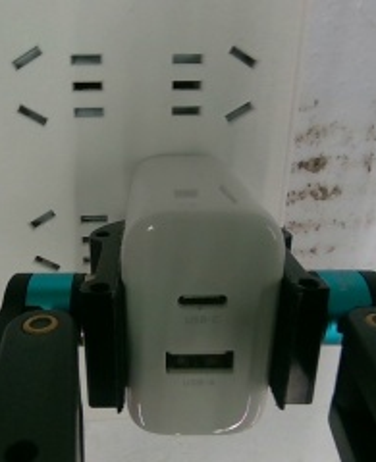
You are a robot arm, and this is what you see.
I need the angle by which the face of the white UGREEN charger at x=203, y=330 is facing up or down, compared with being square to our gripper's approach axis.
Down by 2°

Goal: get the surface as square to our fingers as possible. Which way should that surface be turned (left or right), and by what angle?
Turn it left by 1°

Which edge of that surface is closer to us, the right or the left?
The left edge

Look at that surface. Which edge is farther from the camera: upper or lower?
The lower edge

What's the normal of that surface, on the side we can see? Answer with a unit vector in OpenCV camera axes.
(0.12, 0.34, -0.93)

